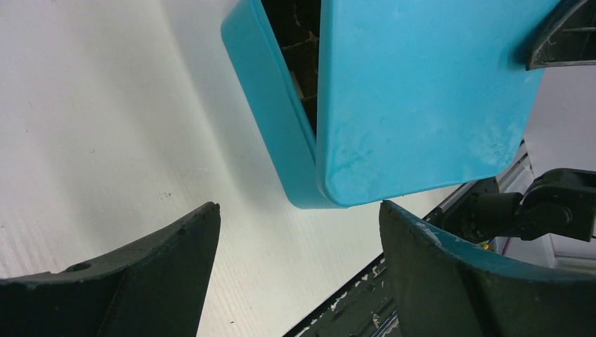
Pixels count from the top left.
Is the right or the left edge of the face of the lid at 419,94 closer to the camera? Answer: left
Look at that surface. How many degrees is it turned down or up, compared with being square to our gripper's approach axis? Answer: 31 deg up
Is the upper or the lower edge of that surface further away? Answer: lower
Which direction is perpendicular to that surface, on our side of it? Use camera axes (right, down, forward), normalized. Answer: x=0.32, y=0.31, z=-0.89
